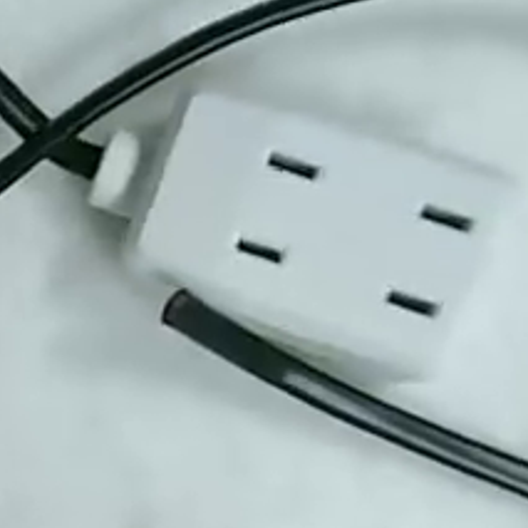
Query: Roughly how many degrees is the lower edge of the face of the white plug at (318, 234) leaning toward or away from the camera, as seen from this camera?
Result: 4° toward
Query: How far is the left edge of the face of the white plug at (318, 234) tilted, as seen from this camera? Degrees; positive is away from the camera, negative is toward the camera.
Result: -7
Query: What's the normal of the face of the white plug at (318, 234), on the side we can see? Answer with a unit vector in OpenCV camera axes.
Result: (0.08, -0.05, -1.00)
